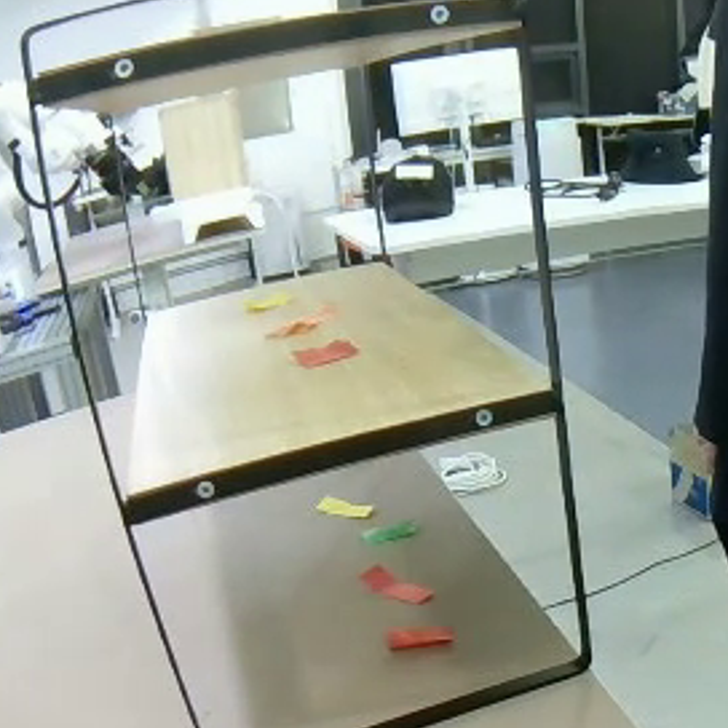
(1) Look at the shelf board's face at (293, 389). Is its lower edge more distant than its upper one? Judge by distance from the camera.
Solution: No
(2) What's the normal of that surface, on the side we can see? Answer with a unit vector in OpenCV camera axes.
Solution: [-0.16, -0.95, -0.28]
